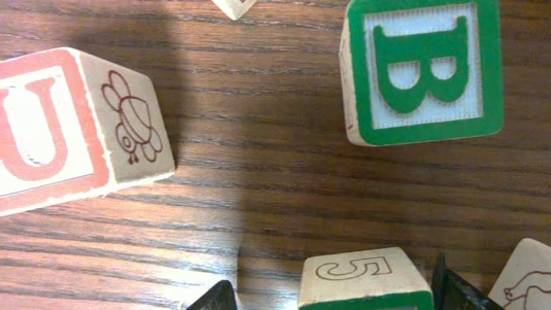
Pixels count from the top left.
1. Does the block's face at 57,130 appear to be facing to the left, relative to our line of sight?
yes
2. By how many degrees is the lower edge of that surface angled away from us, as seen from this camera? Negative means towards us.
0
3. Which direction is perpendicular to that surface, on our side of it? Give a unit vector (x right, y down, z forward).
(-0.12, 0.03, -0.99)
